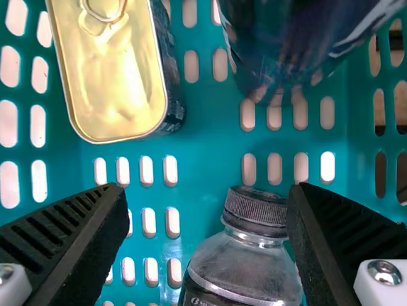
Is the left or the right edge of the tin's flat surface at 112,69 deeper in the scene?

the left edge

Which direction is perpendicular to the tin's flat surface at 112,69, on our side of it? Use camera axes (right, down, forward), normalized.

(-0.15, 0.02, -0.99)

